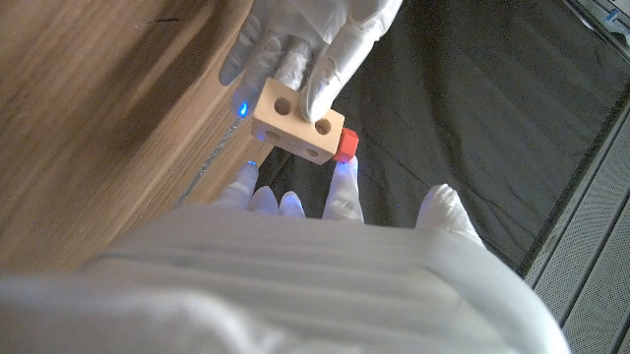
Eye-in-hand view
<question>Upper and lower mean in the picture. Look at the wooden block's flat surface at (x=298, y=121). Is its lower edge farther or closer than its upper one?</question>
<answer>closer</answer>
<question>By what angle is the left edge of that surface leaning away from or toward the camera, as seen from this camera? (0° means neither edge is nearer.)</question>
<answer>13 deg toward</answer>
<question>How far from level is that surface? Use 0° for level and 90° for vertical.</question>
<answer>82 deg</answer>
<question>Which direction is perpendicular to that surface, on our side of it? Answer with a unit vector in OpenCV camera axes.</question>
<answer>(0.27, -0.20, -0.94)</answer>
